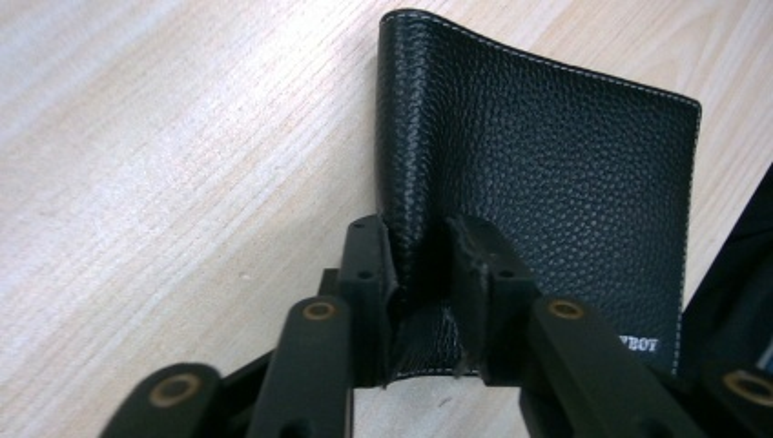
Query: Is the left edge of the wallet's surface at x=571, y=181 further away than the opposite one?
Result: Nope
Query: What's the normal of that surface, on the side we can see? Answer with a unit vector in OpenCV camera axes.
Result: (0.25, -0.02, -0.97)
